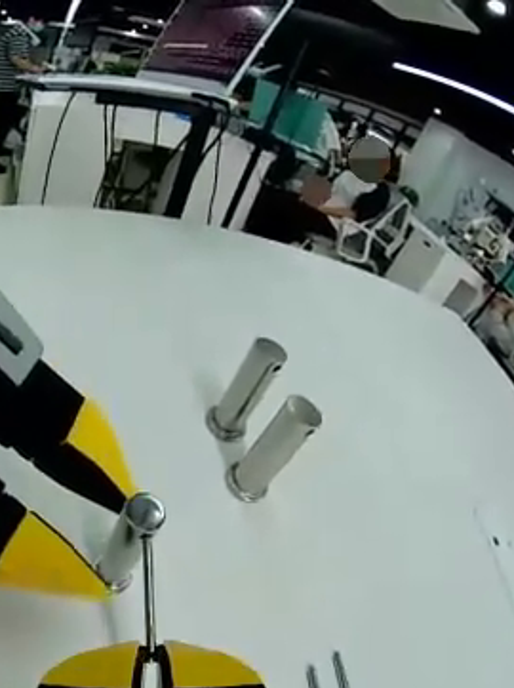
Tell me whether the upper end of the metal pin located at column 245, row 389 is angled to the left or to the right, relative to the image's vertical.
Right.
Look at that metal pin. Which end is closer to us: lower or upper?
Upper.
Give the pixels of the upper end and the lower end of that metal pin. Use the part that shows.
column 273, row 341 and column 216, row 437
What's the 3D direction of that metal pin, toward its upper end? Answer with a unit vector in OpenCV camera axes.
(0.43, -0.76, -0.48)
